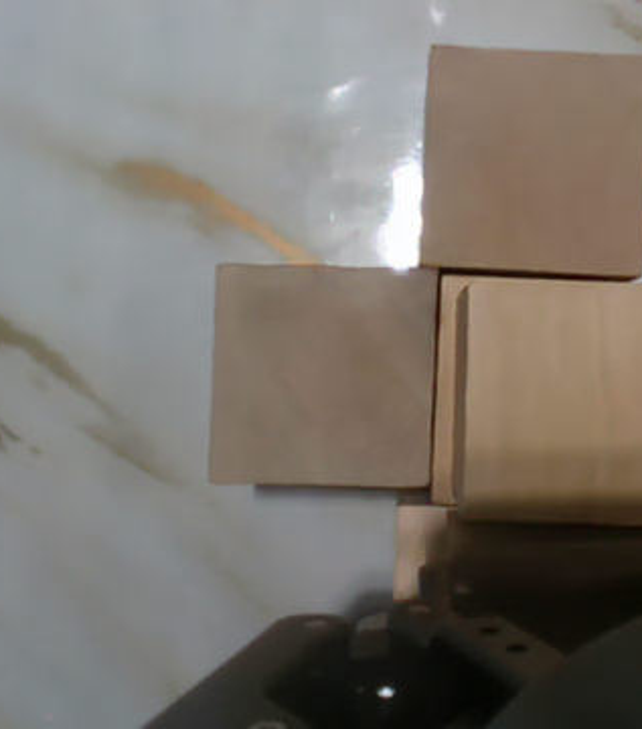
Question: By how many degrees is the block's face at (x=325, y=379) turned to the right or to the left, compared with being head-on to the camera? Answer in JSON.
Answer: {"direction": "left", "degrees": 6}

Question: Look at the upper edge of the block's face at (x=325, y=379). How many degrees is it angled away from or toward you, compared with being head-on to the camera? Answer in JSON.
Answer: {"direction": "none", "degrees": 0}

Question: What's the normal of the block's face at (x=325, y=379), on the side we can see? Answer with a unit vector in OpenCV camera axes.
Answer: (-0.11, -0.02, -0.99)

